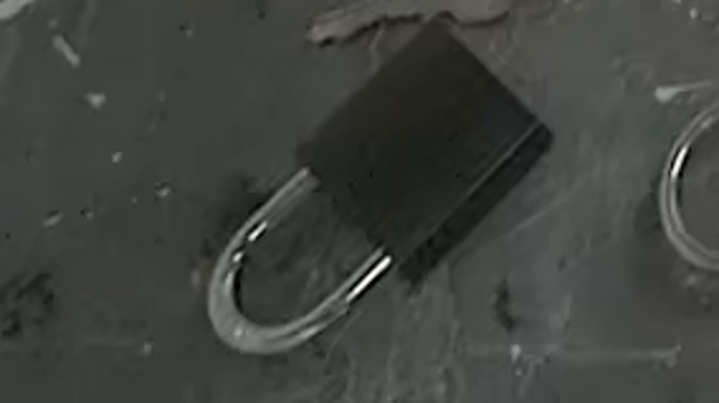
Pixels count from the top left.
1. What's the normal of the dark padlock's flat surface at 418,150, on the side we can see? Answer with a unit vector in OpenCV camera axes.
[-0.41, -0.44, -0.80]
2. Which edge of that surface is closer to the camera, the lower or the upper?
Lower
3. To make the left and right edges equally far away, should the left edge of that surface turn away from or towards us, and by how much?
Turn it towards us by 26°
